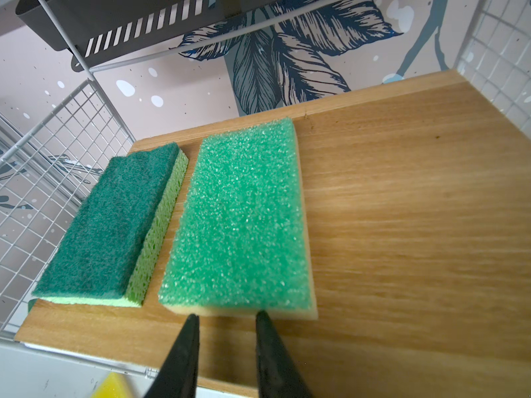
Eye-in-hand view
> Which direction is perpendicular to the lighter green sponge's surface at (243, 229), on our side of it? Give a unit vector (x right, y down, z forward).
[-0.18, -0.60, -0.78]
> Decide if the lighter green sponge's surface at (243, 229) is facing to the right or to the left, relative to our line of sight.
left
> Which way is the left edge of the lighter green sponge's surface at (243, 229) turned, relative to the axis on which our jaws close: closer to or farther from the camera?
farther
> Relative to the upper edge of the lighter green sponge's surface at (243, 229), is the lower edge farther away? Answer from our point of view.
no
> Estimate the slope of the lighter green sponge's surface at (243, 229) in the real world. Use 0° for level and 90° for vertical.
2 degrees
